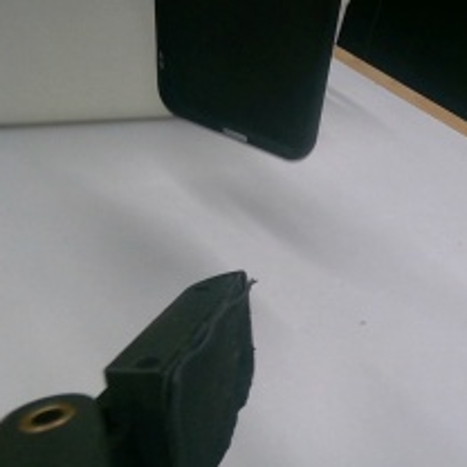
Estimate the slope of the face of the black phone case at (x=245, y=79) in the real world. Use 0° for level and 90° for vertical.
85°
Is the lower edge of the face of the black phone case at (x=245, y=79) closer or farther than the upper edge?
Farther
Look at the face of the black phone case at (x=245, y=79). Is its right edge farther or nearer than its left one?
Nearer
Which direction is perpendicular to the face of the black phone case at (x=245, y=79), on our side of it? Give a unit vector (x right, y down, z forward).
(-0.46, 0.42, -0.79)
